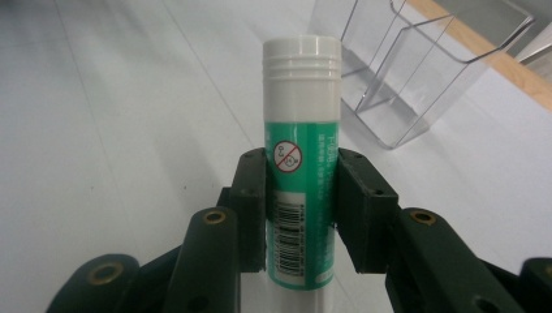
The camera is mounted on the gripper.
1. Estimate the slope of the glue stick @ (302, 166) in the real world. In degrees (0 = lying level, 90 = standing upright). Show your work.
Ends: upper (306, 36); lower (297, 299)
Axis, lower to upper (right, down, forward): (0.02, -0.99, -0.14)
Up: (0.16, -0.55, -0.82)
Result: 41°
